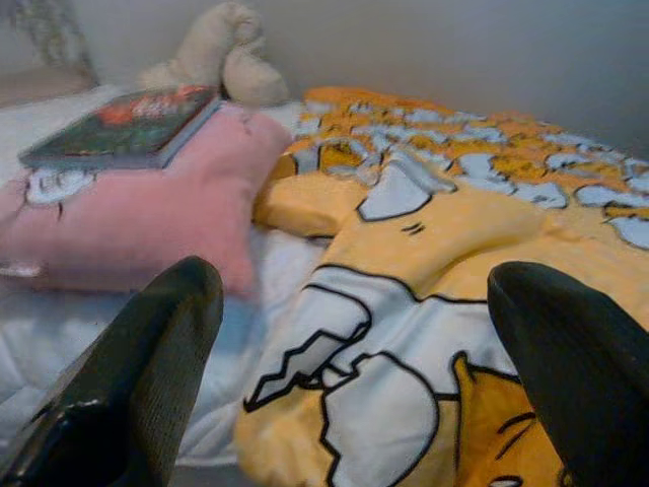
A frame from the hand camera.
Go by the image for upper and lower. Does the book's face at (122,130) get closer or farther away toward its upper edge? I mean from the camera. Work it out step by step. Normal (right, down, forward): x=-0.06, y=-0.80, z=-0.60
Result: Farther away
